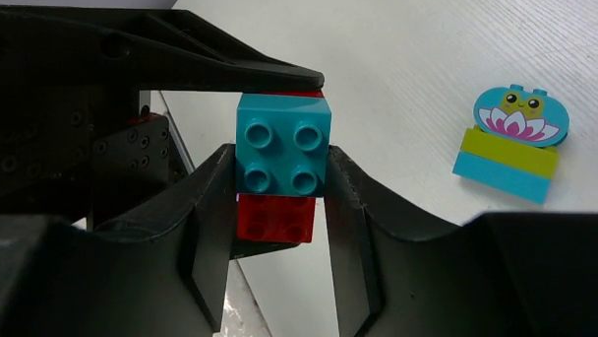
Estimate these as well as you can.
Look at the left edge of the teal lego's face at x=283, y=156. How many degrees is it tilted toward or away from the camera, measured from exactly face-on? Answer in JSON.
{"direction": "toward", "degrees": 3}
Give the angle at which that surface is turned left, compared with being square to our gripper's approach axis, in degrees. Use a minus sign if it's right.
-4
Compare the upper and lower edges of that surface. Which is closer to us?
The upper edge.
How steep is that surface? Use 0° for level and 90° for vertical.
44 degrees.
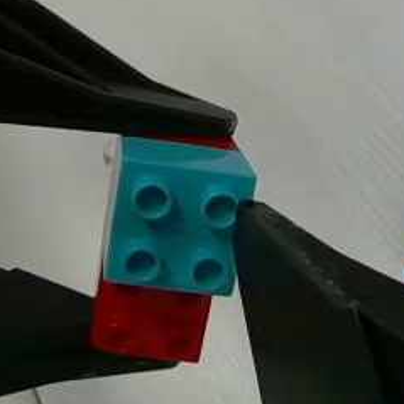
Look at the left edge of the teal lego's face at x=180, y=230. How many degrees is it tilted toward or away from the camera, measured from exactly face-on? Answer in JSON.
{"direction": "toward", "degrees": 3}
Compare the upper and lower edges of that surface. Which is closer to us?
The upper edge.
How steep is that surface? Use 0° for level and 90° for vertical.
43 degrees.
